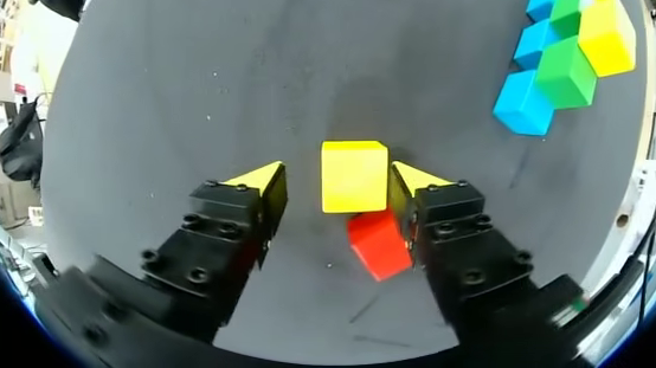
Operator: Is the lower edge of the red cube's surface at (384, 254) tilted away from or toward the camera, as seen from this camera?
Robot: away
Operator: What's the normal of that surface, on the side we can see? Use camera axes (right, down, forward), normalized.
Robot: (-0.02, 0.30, -0.95)
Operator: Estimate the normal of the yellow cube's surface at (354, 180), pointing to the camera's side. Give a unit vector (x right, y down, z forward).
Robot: (-0.04, 0.30, -0.95)
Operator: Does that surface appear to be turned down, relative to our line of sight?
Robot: yes
